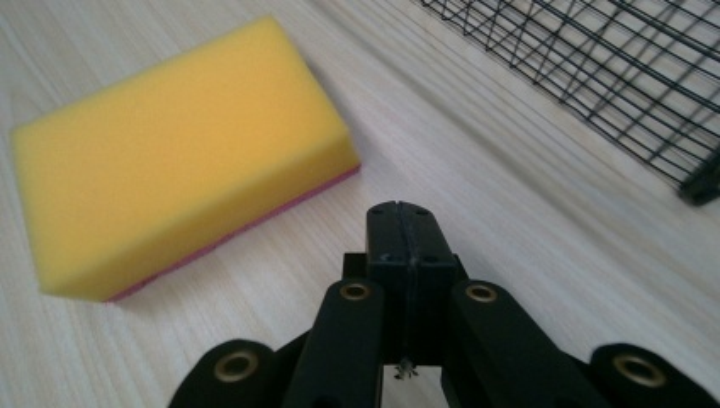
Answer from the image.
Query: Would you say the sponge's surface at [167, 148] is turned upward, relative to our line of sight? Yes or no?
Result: Yes.
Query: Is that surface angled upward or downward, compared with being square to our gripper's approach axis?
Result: Upward.
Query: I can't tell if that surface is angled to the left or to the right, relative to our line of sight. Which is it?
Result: To the left.
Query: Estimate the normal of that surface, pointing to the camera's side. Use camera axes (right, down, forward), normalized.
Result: x=-0.09, y=-0.37, z=-0.92
